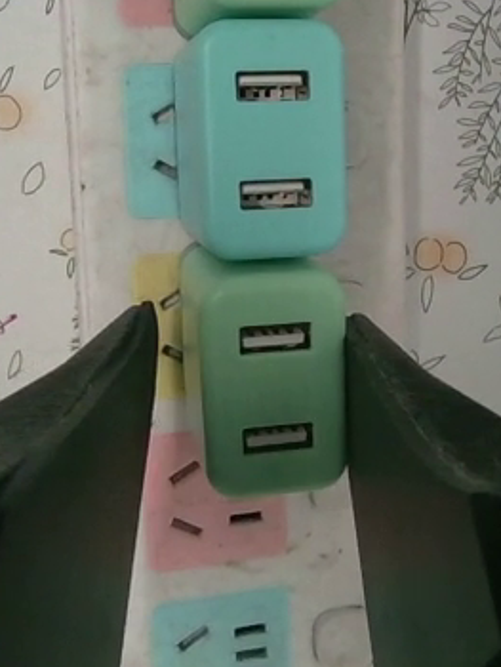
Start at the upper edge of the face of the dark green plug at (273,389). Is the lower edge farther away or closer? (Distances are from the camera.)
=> Farther away
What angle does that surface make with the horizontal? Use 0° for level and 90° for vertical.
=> 4°
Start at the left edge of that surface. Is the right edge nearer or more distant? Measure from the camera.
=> More distant
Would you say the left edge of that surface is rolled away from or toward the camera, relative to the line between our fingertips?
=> Toward
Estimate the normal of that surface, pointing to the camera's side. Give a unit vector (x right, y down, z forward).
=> (0.14, 0.23, -0.96)
